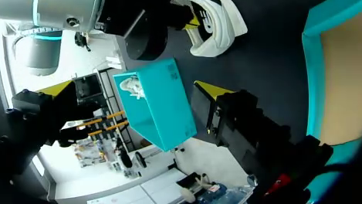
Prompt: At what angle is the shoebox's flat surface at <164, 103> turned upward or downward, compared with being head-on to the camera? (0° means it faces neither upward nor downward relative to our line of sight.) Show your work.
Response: Normal (right, down, forward): x=0.59, y=0.09, z=-0.80
Result: 8 degrees downward

